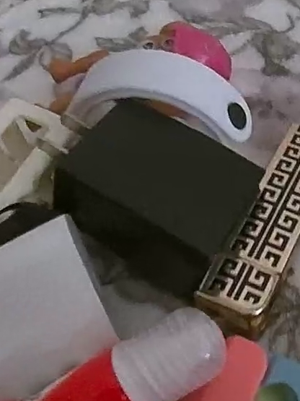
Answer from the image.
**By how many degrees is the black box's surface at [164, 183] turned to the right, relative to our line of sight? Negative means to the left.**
13

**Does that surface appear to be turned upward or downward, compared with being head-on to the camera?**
upward

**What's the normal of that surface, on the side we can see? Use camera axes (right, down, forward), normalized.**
x=0.15, y=-0.51, z=-0.84

